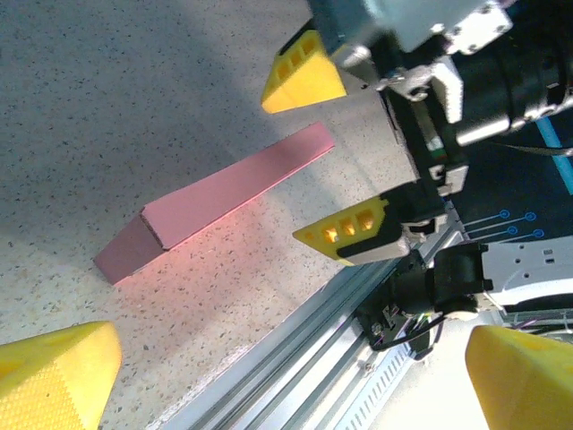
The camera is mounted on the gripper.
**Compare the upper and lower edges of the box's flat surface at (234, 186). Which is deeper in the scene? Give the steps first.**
Normal (right, down, forward): [0.57, -0.35, -0.74]
Result: The upper edge

